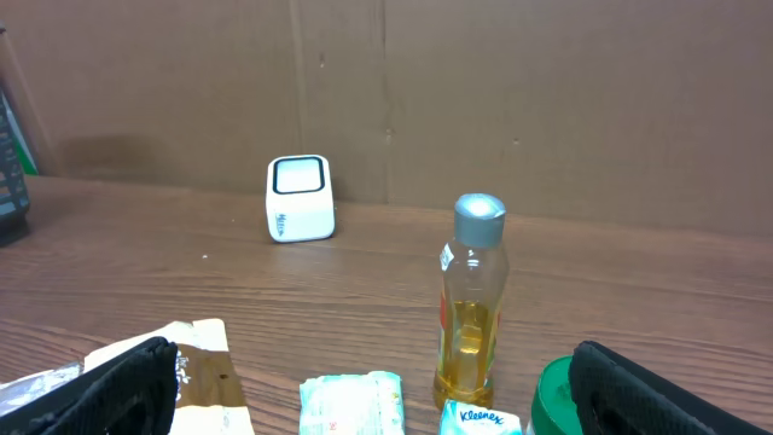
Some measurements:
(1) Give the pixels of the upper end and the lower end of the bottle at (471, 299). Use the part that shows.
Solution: (481, 194) and (460, 413)
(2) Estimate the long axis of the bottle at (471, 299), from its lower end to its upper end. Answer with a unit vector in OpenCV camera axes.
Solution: [0.01, -0.95, -0.30]
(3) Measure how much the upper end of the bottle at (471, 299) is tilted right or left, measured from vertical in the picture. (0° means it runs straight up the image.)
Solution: Right by 5°.
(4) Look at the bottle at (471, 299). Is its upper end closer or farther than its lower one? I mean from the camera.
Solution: Closer.
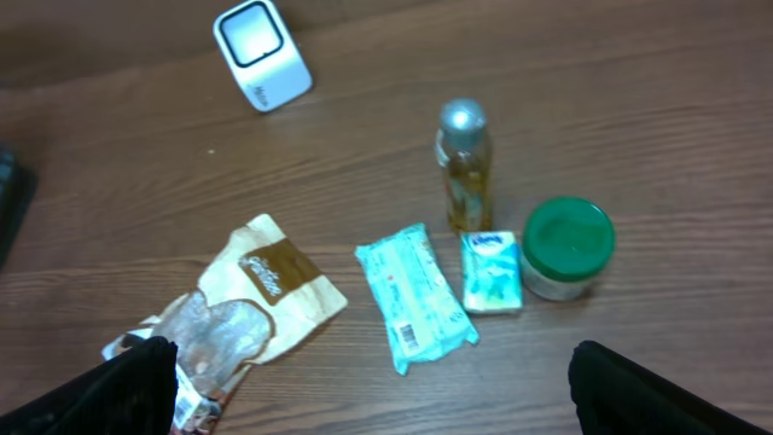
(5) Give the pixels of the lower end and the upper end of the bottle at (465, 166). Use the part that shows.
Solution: (470, 231) and (460, 98)
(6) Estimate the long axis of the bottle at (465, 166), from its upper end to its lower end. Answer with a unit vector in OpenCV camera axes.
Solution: [0.21, 0.58, 0.79]
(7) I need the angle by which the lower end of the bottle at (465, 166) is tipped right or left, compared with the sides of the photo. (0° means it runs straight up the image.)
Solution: Right by 4°.
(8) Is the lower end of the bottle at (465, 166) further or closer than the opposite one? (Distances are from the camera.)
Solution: Further.
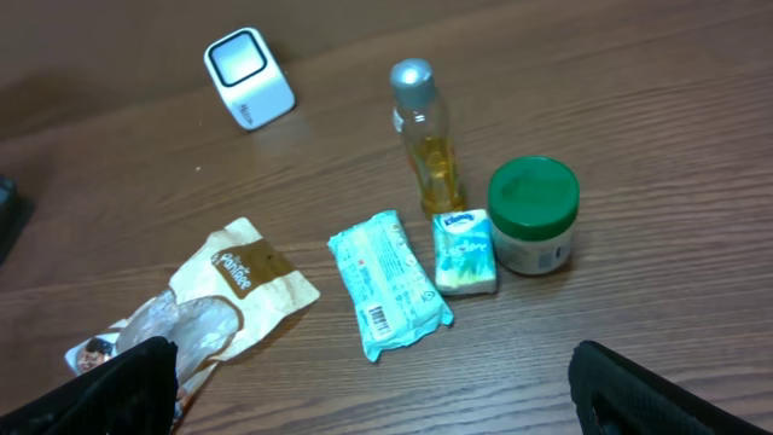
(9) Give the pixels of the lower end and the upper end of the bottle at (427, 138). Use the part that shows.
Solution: (448, 213) and (406, 59)
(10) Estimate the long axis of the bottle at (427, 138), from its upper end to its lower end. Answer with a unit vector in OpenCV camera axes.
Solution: [0.29, 0.65, 0.70]
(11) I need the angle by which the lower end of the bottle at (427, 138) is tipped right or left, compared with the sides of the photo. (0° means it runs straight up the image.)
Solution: Right by 15°.
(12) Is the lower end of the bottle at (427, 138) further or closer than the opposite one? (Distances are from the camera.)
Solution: Further.
